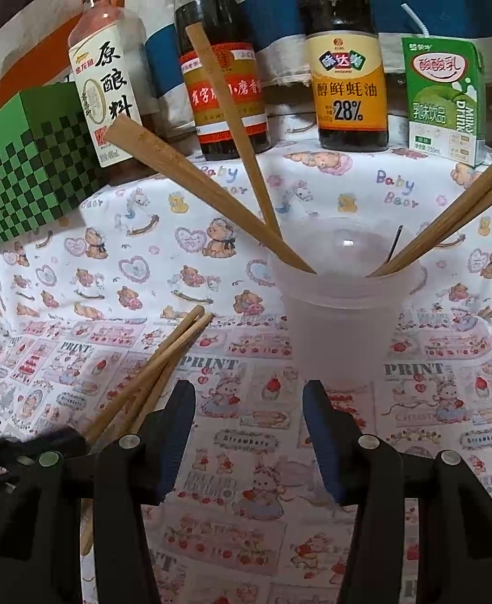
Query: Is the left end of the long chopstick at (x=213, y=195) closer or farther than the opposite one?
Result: Closer
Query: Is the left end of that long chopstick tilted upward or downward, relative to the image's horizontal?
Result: Up
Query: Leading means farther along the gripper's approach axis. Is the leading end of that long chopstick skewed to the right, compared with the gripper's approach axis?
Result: Yep
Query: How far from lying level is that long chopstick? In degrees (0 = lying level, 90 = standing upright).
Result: 52°
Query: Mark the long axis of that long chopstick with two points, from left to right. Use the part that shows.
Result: (x=111, y=124) and (x=311, y=274)
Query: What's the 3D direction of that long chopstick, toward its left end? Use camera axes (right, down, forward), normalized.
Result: [-0.70, -0.42, -0.57]
